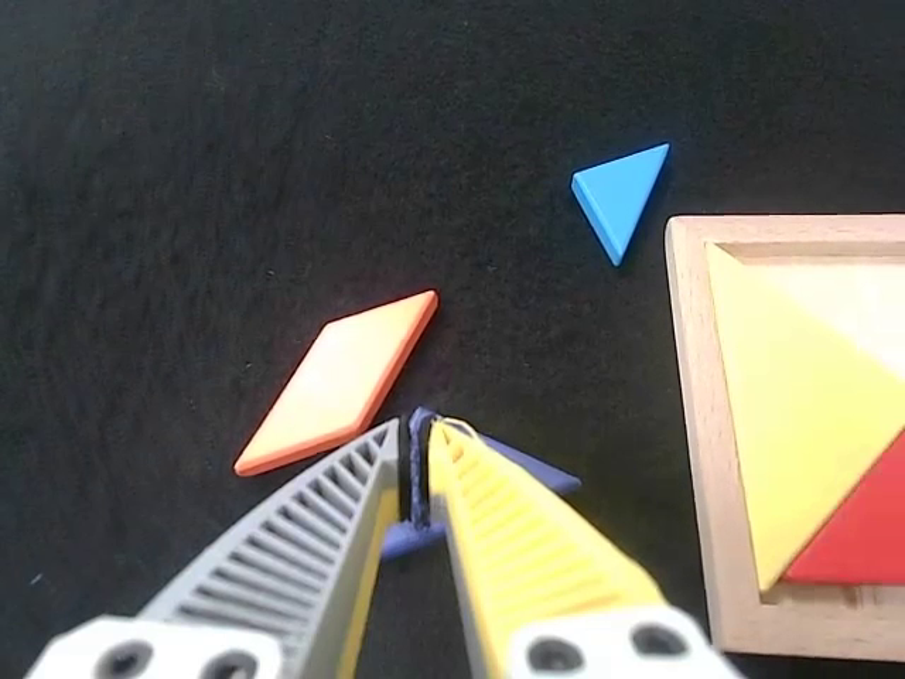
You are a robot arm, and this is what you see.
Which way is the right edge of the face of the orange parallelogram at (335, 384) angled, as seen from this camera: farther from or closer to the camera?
closer
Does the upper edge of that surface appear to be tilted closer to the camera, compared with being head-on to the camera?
no
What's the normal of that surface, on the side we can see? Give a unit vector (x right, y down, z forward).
(-0.14, -0.44, -0.88)
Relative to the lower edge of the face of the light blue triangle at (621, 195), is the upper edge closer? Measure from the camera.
no
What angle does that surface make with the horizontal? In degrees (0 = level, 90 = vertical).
3 deg
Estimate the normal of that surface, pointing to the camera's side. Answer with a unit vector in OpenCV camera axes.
(-0.05, -0.43, -0.90)
